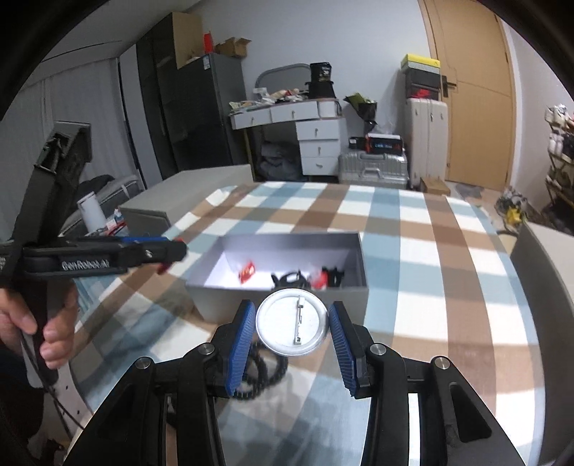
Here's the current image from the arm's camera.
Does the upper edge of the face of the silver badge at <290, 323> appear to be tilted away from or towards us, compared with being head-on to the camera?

away from us

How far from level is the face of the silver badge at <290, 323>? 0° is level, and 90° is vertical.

19°

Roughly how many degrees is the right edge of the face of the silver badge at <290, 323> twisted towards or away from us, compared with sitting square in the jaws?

away from us by 2°

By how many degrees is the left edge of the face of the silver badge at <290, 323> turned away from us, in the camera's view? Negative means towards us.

-2

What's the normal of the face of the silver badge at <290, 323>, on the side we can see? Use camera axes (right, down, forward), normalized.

[0.02, -0.67, -0.74]

